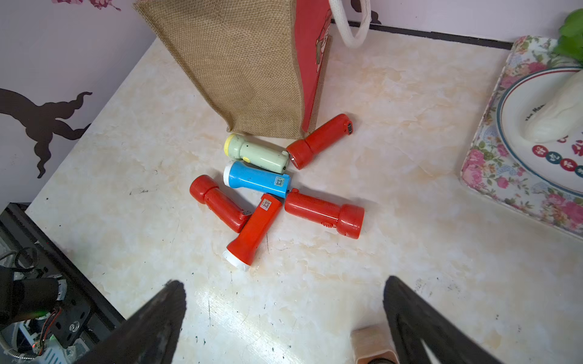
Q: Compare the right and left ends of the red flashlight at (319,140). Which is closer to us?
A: left
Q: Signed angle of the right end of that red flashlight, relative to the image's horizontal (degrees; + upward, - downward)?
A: 36
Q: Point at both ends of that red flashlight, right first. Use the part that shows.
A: (349,118) and (291,161)
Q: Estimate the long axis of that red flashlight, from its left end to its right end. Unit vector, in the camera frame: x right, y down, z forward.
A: x=0.81, y=-0.56, z=0.14
